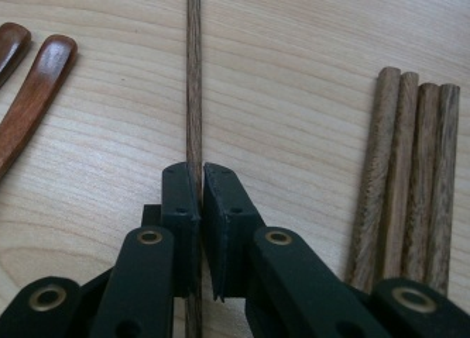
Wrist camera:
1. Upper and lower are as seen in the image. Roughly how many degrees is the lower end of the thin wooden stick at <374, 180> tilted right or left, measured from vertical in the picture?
Left by 9 degrees.
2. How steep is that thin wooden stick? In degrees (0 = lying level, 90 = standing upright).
1 degree.
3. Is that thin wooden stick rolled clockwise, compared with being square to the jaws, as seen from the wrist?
Yes.
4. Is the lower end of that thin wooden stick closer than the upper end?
Yes.
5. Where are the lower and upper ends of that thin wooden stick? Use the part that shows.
<356, 288> and <391, 68>
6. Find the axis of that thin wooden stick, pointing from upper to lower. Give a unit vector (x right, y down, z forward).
(-0.28, 0.87, -0.40)
